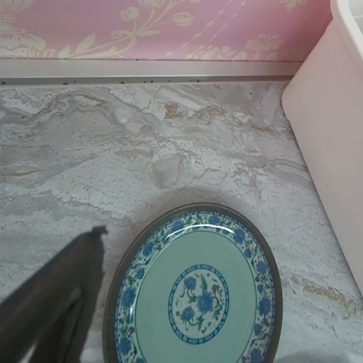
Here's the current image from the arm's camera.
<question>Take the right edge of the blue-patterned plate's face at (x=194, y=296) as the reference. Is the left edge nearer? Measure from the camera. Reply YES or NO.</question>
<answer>YES</answer>
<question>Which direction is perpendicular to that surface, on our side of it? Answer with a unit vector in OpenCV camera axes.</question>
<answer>(0.18, -0.24, -0.95)</answer>
